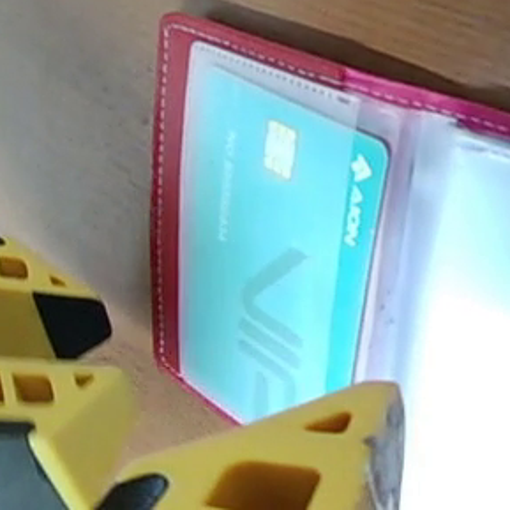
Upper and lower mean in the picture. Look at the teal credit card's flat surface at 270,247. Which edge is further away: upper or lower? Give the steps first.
Normal (right, down, forward): [-0.70, 0.27, -0.65]
Result: lower
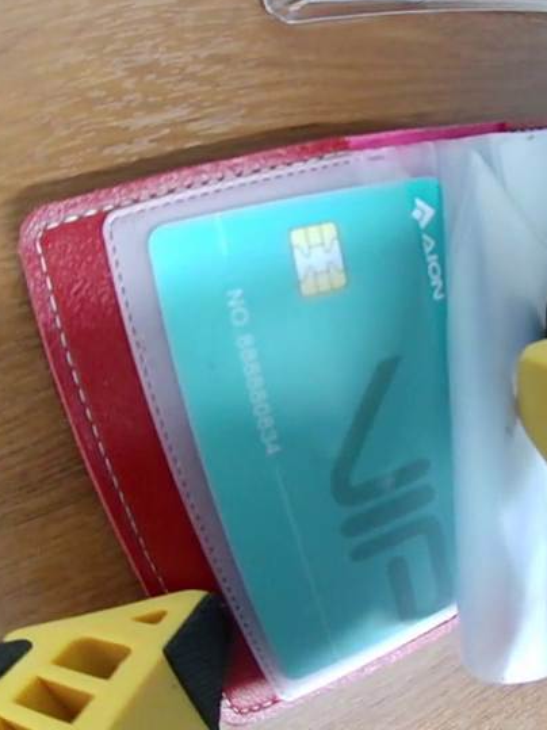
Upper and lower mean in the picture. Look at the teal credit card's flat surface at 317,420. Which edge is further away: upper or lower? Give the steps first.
Normal (right, down, forward): [0.31, 0.10, -0.95]
Result: lower
